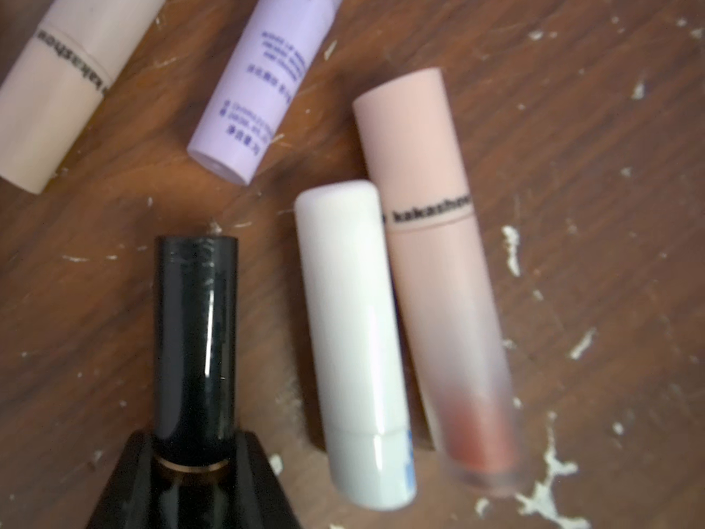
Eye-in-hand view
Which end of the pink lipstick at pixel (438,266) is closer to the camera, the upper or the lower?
the upper end
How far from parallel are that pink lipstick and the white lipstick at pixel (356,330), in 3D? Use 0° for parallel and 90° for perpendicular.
9°
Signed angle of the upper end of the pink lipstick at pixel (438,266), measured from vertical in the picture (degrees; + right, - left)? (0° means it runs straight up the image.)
-12
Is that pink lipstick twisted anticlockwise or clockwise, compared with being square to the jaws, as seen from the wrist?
anticlockwise
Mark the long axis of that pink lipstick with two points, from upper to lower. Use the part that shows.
(399,77) and (483,488)
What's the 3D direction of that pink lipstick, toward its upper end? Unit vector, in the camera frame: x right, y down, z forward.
(-0.20, -0.95, -0.26)
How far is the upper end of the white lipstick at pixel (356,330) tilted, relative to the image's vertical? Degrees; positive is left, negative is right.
6
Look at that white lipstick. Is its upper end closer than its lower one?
yes
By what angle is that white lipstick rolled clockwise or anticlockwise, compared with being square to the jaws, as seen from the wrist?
8° anticlockwise
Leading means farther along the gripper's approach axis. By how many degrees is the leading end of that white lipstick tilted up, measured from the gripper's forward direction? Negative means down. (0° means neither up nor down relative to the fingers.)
65
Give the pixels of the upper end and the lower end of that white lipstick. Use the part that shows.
(339,182) and (375,510)
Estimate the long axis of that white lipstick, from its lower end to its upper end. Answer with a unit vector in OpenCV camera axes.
(-0.09, -0.98, -0.16)
